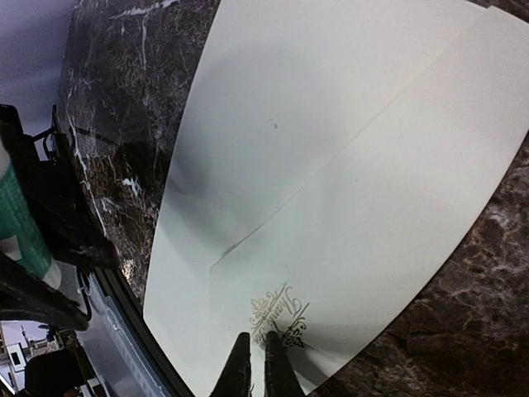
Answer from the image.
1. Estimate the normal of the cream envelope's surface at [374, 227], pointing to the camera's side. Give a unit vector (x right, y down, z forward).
(-0.65, 0.10, -0.75)
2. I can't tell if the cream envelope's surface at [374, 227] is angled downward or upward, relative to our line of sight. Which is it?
down
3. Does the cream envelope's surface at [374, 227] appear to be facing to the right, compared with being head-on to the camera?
no
